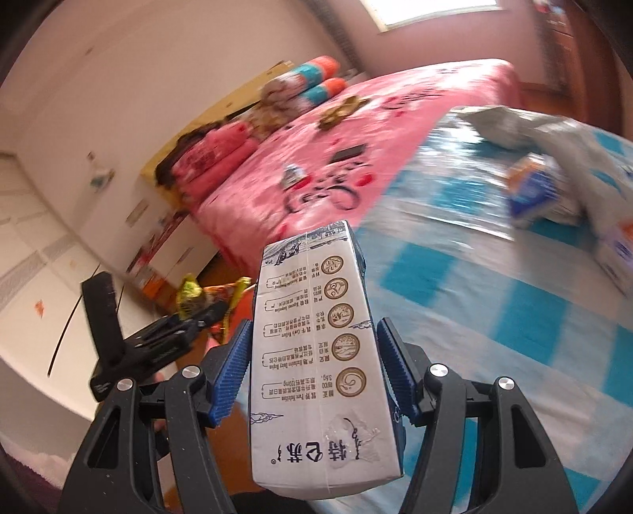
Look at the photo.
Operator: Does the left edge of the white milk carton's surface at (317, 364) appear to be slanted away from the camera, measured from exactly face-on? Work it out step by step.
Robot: Normal (right, down, forward): x=-0.34, y=-0.62, z=-0.71
Result: yep
